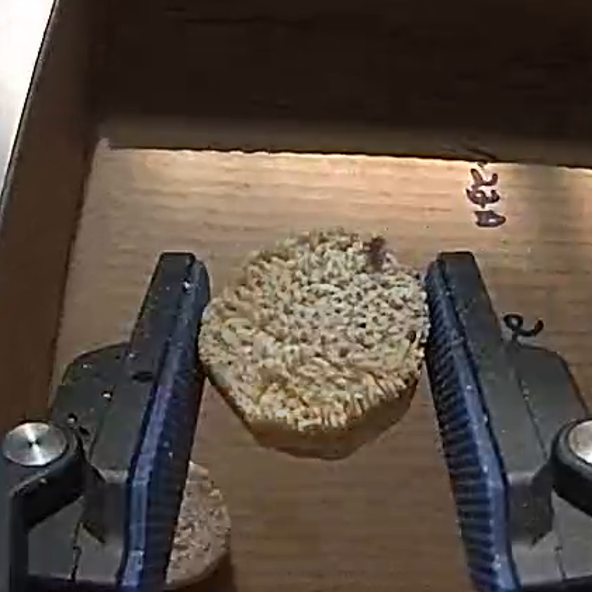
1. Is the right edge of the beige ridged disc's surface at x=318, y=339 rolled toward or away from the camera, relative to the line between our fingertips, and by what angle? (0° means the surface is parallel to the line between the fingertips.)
0°
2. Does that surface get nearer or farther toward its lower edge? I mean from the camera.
nearer
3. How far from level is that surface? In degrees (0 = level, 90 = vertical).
9°
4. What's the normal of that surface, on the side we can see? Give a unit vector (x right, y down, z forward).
[-0.01, -0.42, -0.91]
